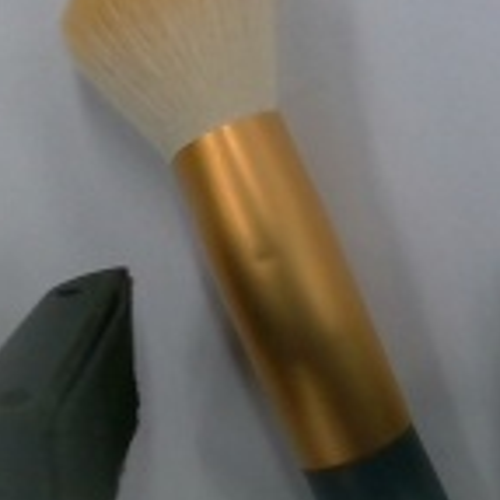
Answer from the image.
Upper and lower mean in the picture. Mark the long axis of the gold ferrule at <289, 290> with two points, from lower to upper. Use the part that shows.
<355, 459> and <224, 124>

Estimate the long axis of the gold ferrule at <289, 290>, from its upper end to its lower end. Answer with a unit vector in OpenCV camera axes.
(0.37, 0.93, 0.03)

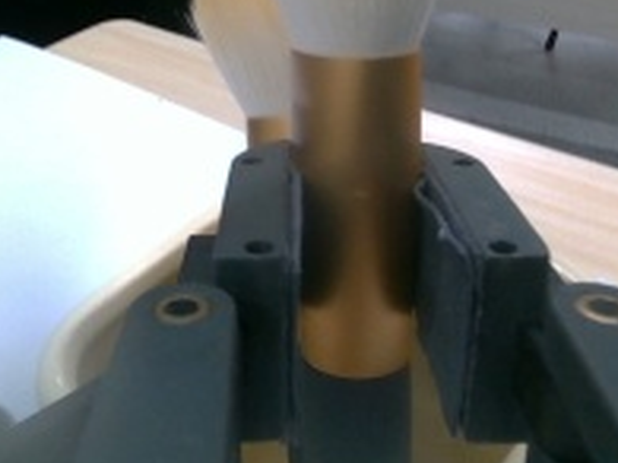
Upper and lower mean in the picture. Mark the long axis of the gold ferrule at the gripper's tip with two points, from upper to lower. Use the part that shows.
<358, 55> and <357, 374>

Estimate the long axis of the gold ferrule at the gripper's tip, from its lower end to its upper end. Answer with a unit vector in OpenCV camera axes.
(-0.01, -0.96, -0.28)

